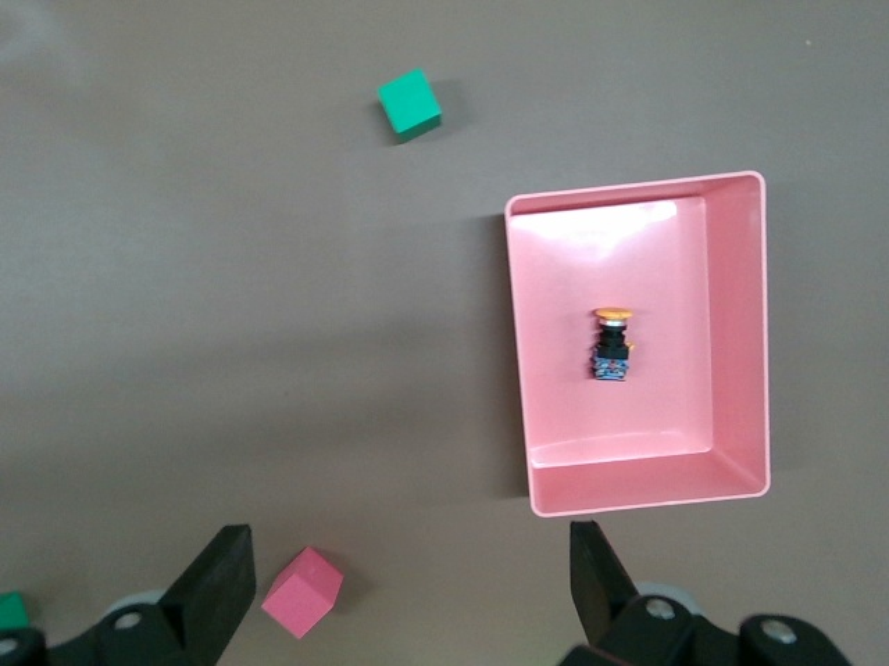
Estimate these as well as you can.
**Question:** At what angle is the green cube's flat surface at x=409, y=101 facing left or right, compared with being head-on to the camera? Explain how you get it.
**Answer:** Normal (right, down, forward): [-0.07, 0.23, -0.97]
Result: Left by 8 deg.

